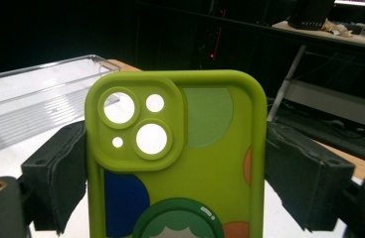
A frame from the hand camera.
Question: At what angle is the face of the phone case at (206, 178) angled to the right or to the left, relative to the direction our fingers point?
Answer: 1 degree left

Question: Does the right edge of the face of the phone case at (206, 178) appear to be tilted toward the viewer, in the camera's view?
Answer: No

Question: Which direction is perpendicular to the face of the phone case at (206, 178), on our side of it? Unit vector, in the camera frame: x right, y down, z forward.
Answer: (0.12, 0.06, -0.99)

